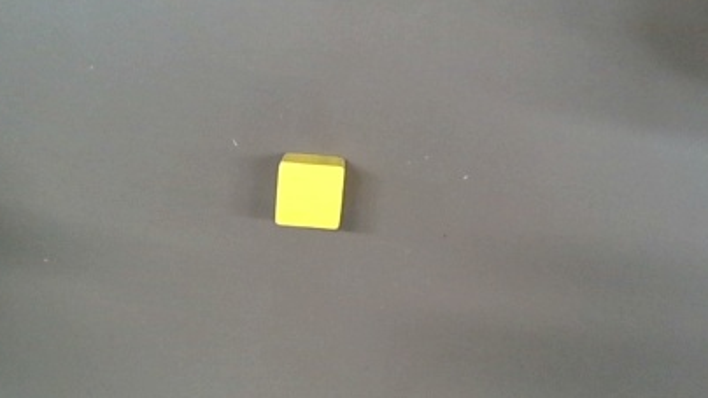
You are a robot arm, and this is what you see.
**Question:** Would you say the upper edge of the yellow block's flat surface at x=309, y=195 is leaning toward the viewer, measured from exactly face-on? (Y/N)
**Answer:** Y

